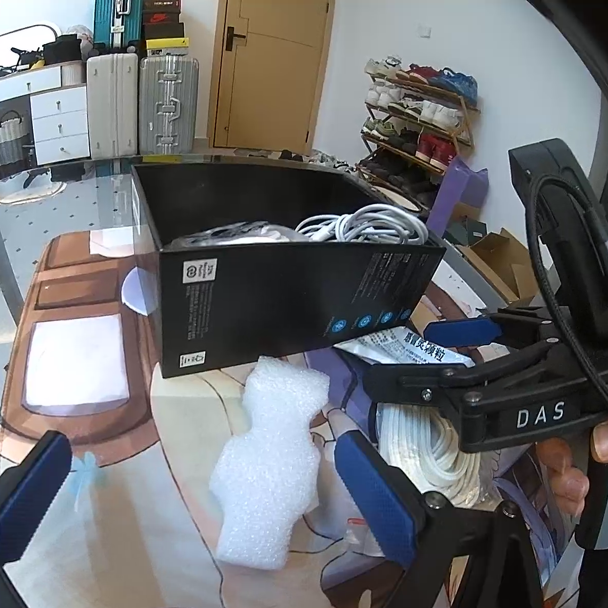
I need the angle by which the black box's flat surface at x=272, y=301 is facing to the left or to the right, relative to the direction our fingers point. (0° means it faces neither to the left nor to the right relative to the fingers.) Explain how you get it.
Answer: Normal (right, down, forward): (0.49, 0.64, -0.59)
Fingers: (-0.31, -0.15, 0.94)
Result: 20 degrees right
